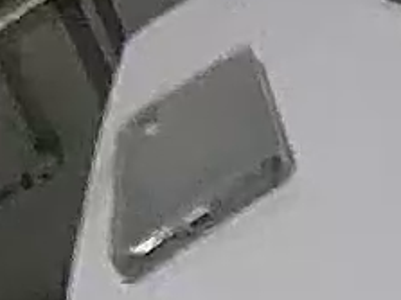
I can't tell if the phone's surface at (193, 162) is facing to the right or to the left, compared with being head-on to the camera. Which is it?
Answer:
Left
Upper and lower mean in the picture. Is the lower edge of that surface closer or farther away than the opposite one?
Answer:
Closer
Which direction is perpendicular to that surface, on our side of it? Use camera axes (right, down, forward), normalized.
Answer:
x=-0.49, y=-0.81, z=-0.33
